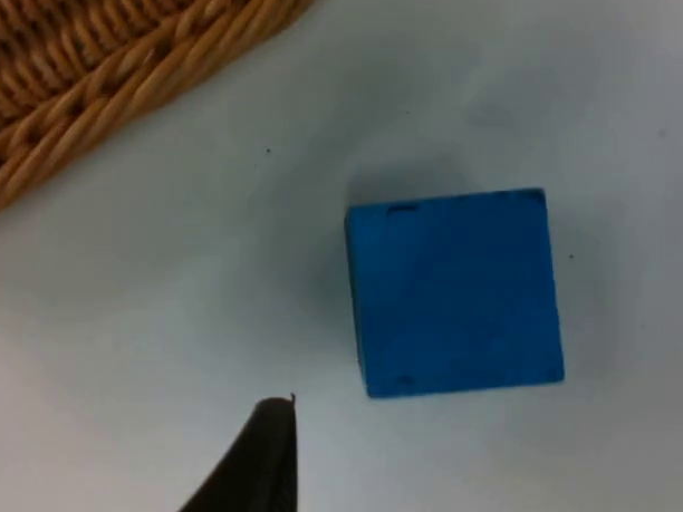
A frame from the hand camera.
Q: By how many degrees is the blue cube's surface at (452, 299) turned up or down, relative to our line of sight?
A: 0 degrees.
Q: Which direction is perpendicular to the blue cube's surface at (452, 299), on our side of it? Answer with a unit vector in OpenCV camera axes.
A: [0.02, -0.06, -1.00]
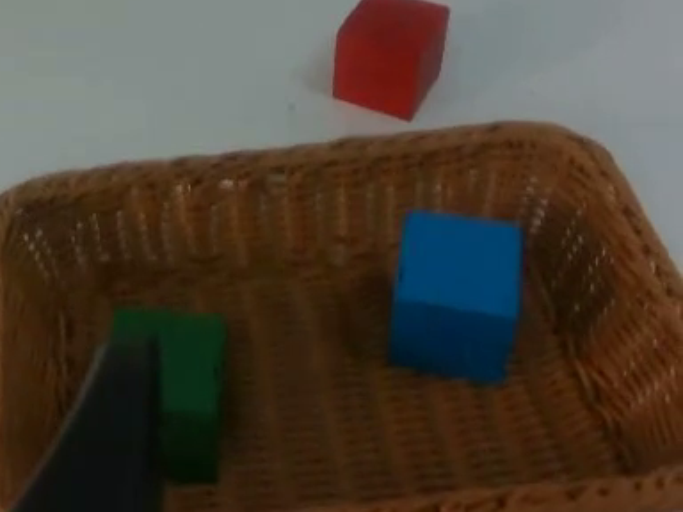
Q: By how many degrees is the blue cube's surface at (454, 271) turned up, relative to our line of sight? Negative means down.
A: 39
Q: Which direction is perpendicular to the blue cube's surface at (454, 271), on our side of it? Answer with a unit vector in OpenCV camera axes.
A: [0.05, -0.64, -0.77]
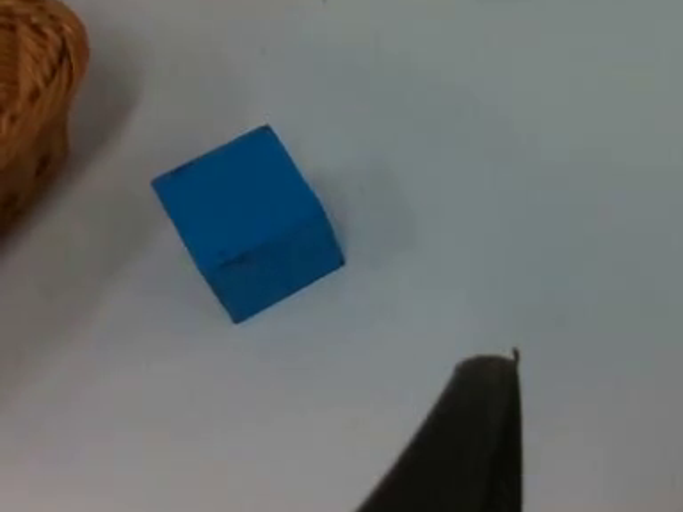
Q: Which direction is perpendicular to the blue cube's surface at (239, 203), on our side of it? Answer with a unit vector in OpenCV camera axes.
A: [-0.18, -0.46, -0.87]
